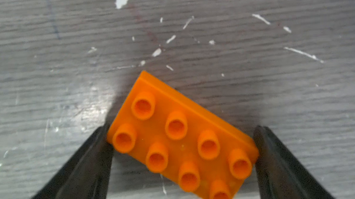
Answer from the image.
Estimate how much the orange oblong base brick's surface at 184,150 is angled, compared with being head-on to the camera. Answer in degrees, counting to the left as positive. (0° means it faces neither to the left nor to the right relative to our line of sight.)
1
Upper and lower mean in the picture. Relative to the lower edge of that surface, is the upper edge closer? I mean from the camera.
yes
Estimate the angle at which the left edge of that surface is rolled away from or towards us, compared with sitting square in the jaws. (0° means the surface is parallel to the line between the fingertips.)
1° towards us
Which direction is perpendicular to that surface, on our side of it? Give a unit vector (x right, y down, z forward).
[-0.05, 0.39, -0.92]
